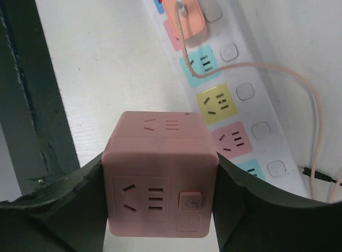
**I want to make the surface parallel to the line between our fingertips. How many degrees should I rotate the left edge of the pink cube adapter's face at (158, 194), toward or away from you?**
Turn it toward me by 1 deg

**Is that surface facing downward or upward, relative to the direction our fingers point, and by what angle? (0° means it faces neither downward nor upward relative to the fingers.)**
Upward by 28 deg

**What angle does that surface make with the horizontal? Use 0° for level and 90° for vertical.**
20 deg

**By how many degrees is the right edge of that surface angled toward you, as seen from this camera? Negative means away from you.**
3

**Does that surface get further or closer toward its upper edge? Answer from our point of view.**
Closer

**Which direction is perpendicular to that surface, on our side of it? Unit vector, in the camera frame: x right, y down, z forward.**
(0.01, 0.39, -0.92)

